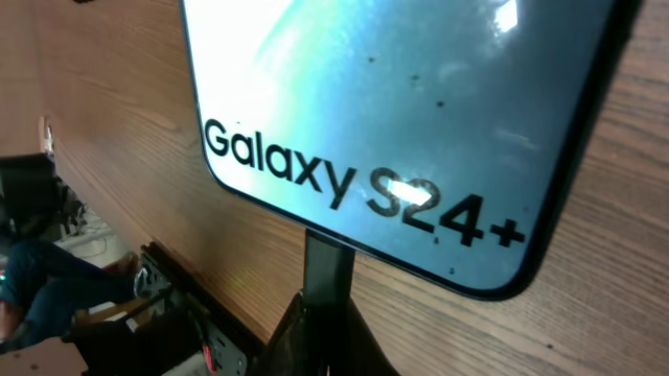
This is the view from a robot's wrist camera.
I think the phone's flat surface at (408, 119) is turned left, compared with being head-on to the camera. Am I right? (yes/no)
yes
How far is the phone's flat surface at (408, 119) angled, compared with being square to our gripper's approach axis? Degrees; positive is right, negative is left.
-33
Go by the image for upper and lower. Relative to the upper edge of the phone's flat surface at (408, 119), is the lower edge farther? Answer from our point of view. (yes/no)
yes
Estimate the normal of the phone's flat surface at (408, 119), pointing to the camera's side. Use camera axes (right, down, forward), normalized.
[-0.54, 0.34, -0.77]
